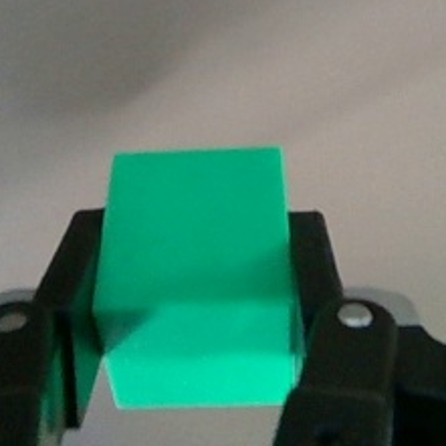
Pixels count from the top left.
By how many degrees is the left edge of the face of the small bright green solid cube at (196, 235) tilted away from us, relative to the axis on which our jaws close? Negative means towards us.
-2
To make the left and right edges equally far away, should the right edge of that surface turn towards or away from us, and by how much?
Turn it away from us by 1 degree
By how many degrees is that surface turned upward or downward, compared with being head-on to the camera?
Up by 39 degrees
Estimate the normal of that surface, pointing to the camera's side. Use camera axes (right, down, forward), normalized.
[0.01, -0.64, -0.77]
